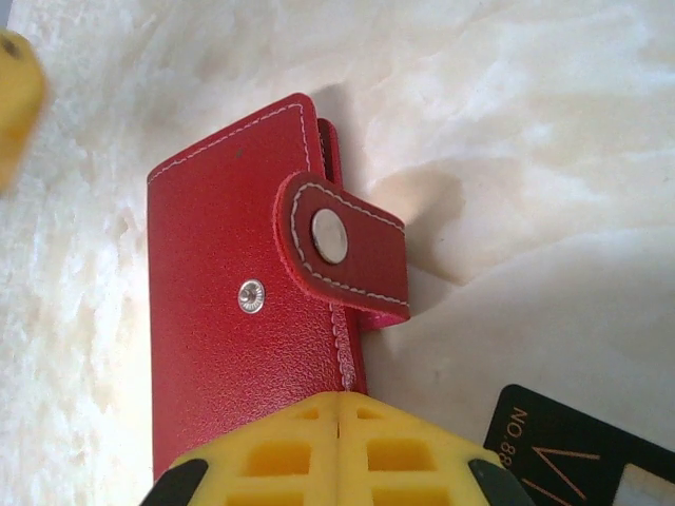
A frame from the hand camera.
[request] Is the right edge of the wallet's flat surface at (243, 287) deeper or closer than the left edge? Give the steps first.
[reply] Normal (right, down, forward): (-0.57, -0.14, -0.81)
Result: closer
